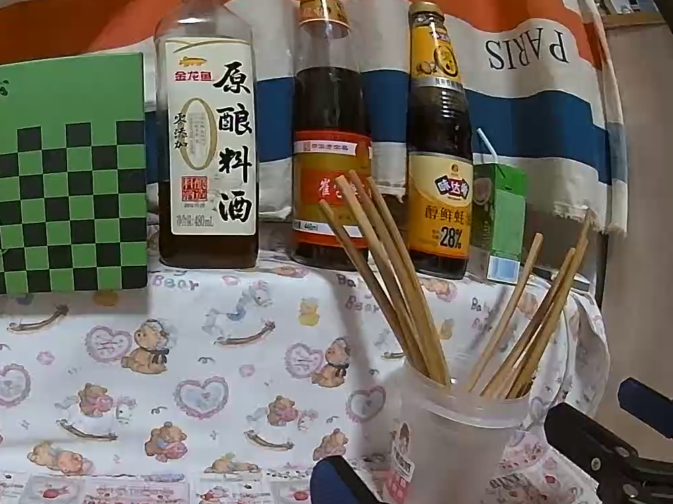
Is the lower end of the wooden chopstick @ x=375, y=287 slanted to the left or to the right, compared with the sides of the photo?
Right.
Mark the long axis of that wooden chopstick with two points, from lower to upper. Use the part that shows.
x=423, y=376 and x=318, y=202
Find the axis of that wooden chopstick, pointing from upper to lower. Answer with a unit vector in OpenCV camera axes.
x=0.56, y=0.83, z=-0.03
